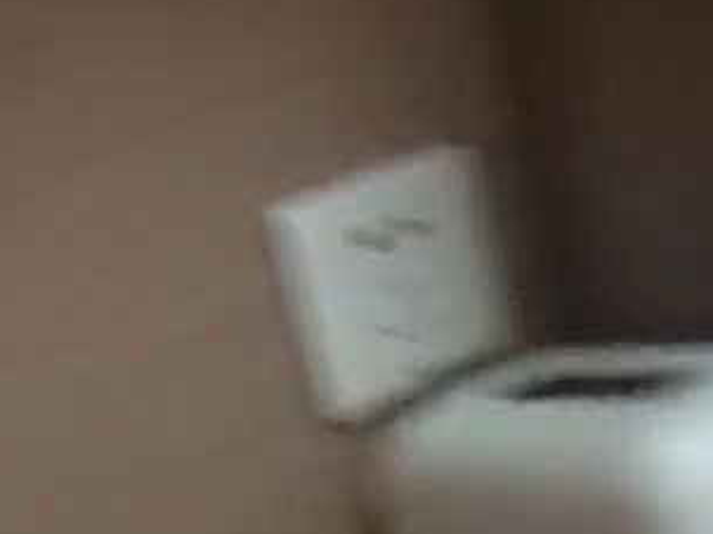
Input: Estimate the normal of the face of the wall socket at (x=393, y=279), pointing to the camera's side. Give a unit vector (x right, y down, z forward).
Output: [0.51, -0.07, -0.86]
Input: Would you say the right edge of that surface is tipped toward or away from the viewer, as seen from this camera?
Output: away from the viewer
